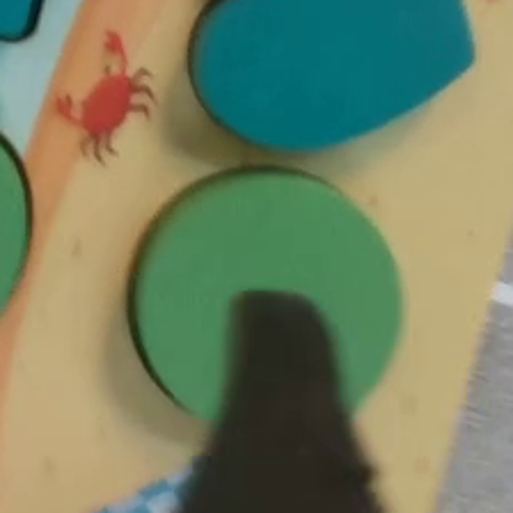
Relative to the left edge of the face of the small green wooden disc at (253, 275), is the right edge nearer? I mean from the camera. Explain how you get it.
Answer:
Normal (right, down, forward): x=0.17, y=0.22, z=-0.96
Result: no
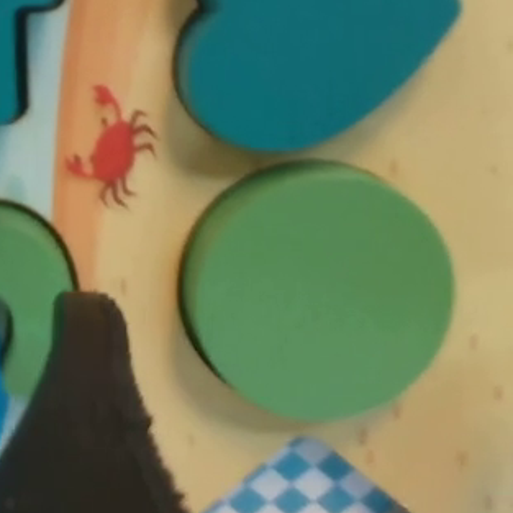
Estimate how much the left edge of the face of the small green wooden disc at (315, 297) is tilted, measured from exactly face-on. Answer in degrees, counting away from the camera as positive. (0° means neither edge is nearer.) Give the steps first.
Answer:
Normal (right, down, forward): x=0.23, y=0.28, z=-0.93
Result: -17
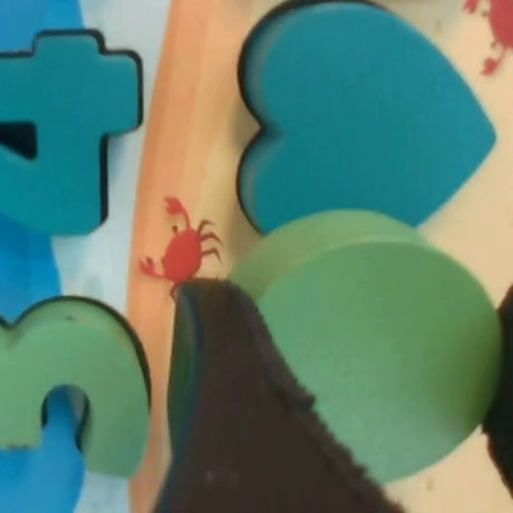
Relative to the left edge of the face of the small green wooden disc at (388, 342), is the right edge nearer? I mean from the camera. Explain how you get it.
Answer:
Normal (right, down, forward): x=0.27, y=0.38, z=-0.89
Result: no
